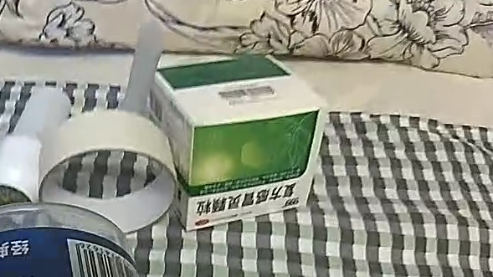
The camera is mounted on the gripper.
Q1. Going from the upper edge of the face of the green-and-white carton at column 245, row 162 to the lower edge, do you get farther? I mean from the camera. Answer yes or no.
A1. yes

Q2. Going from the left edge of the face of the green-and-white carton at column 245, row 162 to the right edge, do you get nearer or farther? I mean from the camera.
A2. farther

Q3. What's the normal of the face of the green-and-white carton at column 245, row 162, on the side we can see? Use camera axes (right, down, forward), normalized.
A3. x=0.44, y=0.52, z=-0.73

